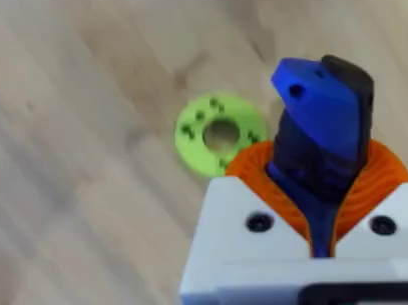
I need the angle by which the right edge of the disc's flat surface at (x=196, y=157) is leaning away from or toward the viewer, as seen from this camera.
toward by 1°
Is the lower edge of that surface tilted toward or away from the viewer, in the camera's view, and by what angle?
away by 6°
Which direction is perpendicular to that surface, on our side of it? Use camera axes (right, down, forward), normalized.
x=-0.01, y=0.09, z=-1.00
